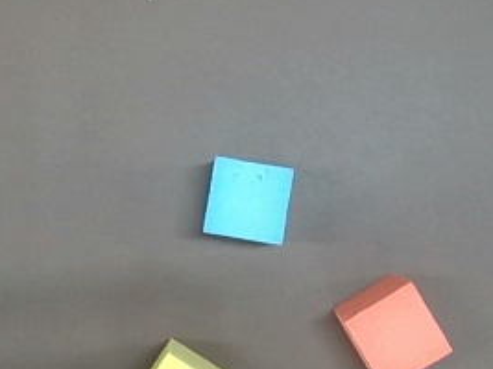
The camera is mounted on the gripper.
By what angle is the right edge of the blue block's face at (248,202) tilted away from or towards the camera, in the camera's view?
4 degrees away
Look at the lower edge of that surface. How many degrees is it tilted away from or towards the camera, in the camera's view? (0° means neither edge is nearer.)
1 degree towards
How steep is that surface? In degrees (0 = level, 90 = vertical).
2 degrees
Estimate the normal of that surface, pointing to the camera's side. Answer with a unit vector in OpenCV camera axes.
x=0.07, y=-0.05, z=-1.00
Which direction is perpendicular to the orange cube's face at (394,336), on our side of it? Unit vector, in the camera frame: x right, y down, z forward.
x=-0.08, y=0.02, z=-1.00
